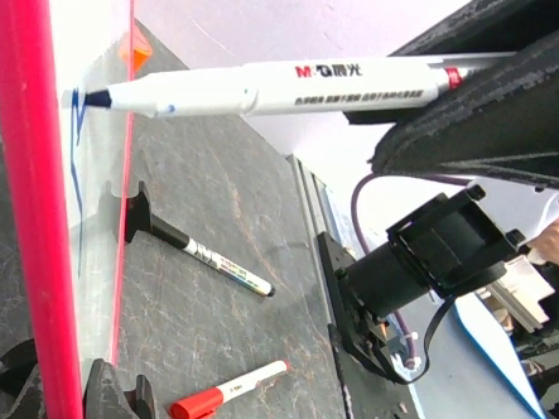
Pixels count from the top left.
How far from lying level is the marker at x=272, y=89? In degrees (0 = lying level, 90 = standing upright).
34°
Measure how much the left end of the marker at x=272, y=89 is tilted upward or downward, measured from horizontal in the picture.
down by 3°
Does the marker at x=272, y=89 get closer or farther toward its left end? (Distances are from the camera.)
closer
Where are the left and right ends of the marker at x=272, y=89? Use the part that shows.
x=83, y=100 and x=507, y=76
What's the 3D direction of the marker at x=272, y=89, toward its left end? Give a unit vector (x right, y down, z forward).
(-0.87, 0.06, -0.49)
